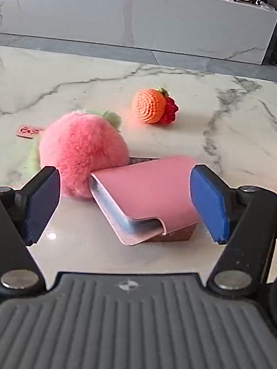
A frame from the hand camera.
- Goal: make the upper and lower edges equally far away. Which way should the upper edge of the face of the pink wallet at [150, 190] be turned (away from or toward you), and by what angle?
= turn it 49 deg toward me
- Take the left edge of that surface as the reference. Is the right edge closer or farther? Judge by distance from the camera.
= farther
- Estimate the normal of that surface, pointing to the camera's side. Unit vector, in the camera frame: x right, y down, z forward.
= x=0.17, y=-0.75, z=-0.64
